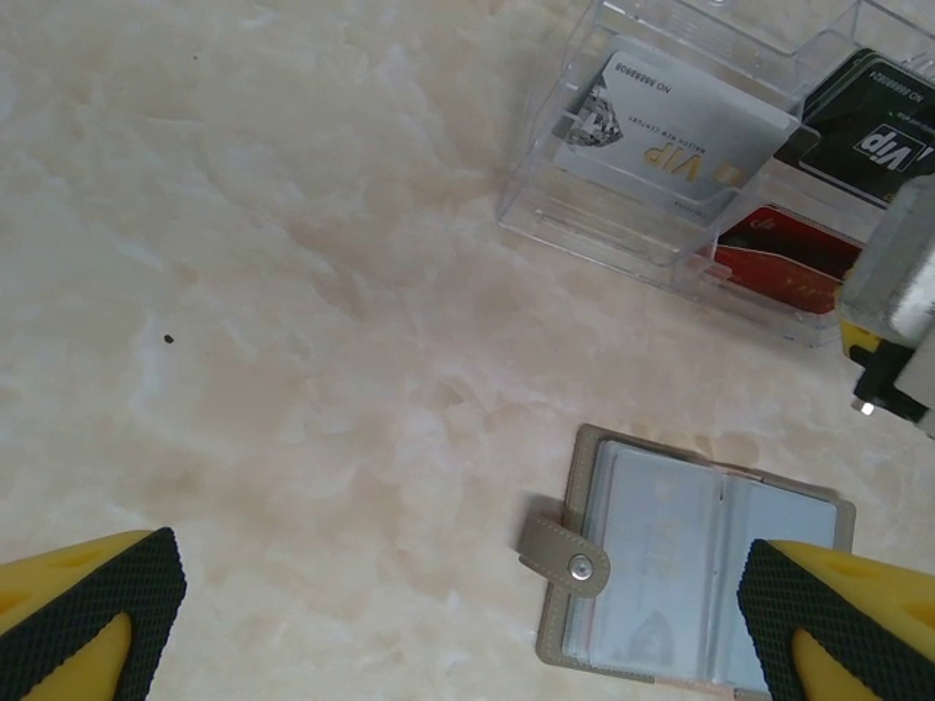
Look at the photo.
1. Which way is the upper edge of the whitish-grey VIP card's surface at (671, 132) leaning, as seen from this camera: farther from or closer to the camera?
closer
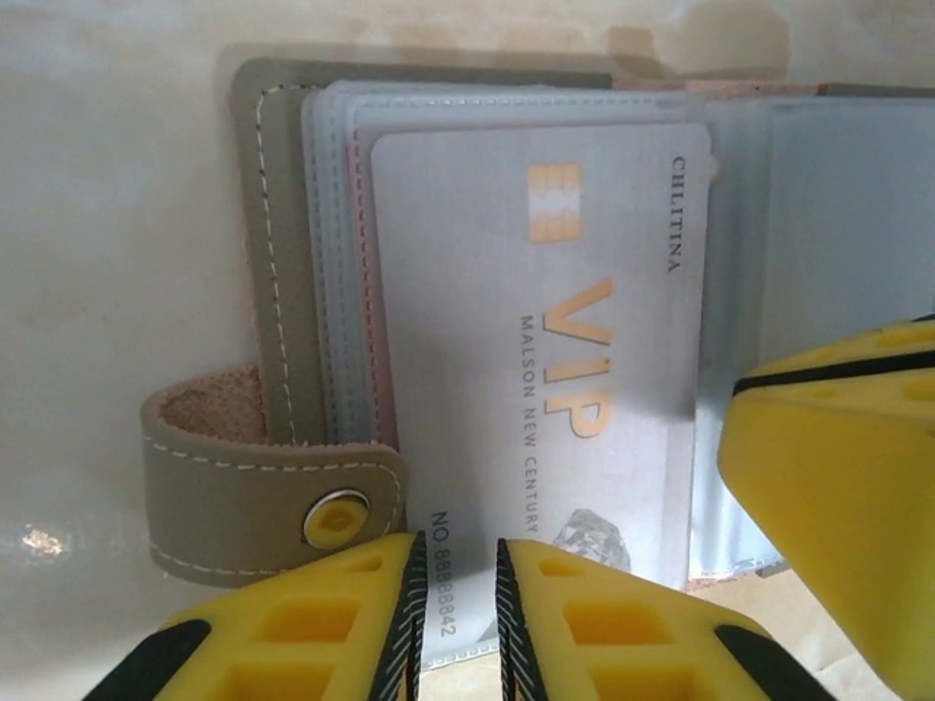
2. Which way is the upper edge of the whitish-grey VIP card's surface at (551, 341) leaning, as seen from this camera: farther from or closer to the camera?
closer
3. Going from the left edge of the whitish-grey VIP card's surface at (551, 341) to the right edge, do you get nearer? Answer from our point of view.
no
